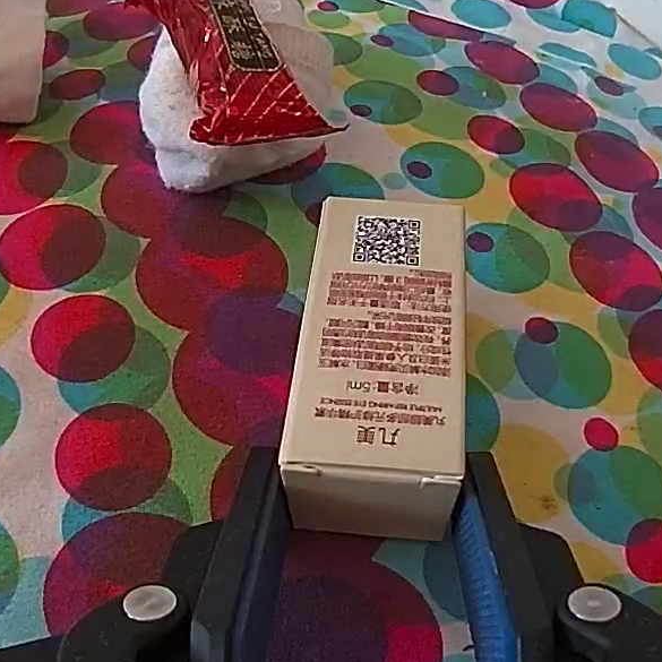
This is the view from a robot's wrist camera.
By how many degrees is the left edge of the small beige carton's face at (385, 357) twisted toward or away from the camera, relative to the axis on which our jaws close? 0°
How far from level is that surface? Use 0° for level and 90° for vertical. 8°
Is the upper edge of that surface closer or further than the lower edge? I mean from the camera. Further
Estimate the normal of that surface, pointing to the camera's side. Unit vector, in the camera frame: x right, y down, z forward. (-0.04, -0.57, -0.82)
